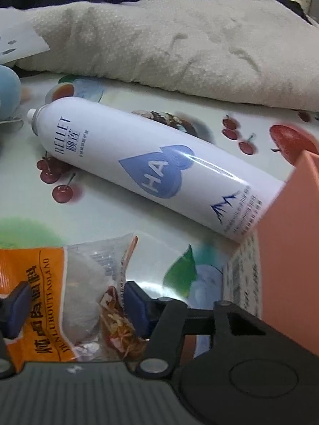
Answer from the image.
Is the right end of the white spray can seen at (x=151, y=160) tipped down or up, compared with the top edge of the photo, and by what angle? 24 degrees down
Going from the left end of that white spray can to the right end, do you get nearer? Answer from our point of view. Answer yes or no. Yes
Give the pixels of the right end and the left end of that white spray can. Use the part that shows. (x=267, y=220) and (x=27, y=113)
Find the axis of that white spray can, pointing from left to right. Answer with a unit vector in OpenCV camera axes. [0.89, 0.44, -0.08]
